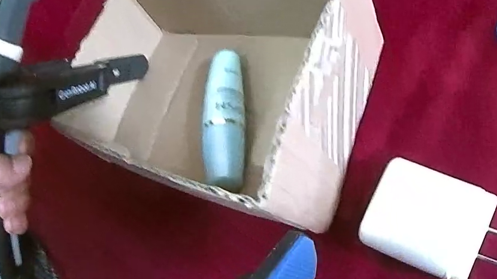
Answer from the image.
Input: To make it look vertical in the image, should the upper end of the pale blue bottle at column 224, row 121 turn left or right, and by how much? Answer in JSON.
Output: {"turn": "none", "degrees": 0}
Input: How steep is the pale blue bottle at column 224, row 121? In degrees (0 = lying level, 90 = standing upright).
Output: 0°
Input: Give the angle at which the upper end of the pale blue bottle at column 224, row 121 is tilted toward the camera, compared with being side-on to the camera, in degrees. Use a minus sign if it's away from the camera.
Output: -28
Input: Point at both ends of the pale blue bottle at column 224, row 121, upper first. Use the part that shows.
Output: column 227, row 49 and column 227, row 193
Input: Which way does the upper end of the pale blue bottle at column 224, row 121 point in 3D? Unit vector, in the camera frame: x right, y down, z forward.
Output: [-0.04, -0.91, 0.41]
